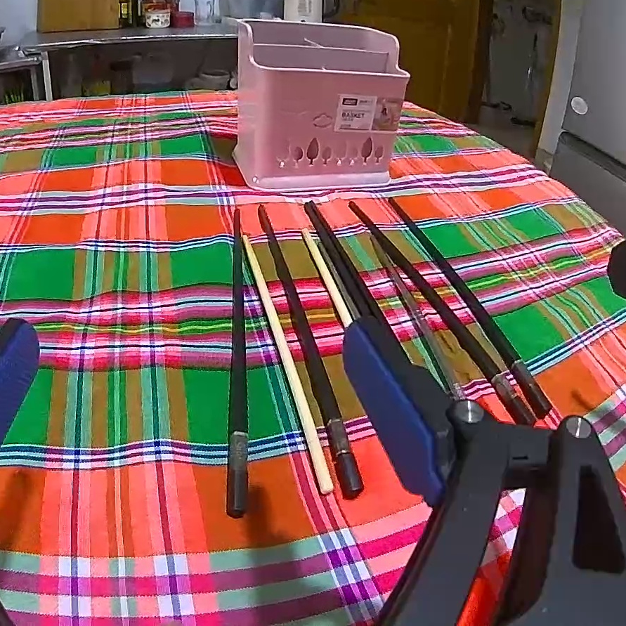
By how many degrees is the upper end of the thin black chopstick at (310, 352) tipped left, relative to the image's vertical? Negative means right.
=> 18
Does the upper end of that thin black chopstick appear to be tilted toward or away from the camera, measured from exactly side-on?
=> away
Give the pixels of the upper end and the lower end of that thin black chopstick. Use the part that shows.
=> (259, 206) and (355, 497)
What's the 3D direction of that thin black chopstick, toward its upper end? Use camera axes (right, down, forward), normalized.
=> (-0.27, -0.68, 0.68)
